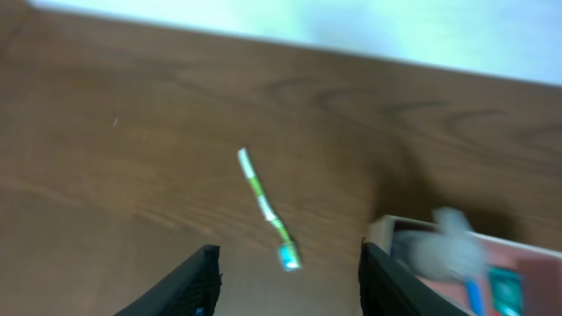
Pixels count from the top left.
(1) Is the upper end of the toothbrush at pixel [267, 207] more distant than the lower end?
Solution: yes
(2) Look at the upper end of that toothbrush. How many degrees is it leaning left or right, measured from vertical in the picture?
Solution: left by 28 deg
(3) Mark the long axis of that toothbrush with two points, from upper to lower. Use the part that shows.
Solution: [237, 150] and [298, 267]
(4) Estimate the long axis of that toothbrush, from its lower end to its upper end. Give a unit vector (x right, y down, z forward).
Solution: (-0.47, -0.81, 0.35)
